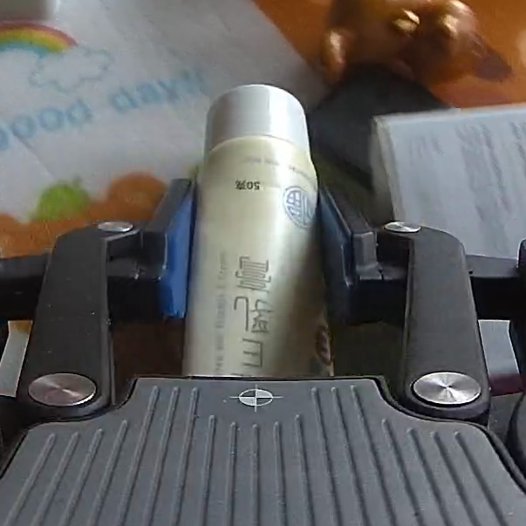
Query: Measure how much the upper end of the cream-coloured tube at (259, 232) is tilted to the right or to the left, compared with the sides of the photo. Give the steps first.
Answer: Ends: upper (260, 84); lower (258, 378)
Result: 1 degree to the right.
